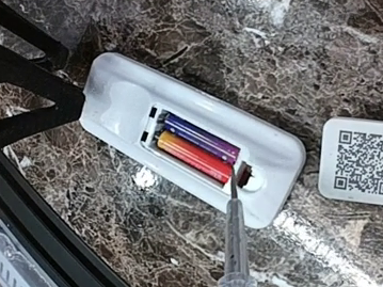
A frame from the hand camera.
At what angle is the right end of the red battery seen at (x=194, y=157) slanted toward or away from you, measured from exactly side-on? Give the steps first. Ends: right (x=230, y=176); left (x=159, y=137)
Axis, left to right (right, down, forward): (0.81, 0.43, -0.39)
Result: 22° toward.
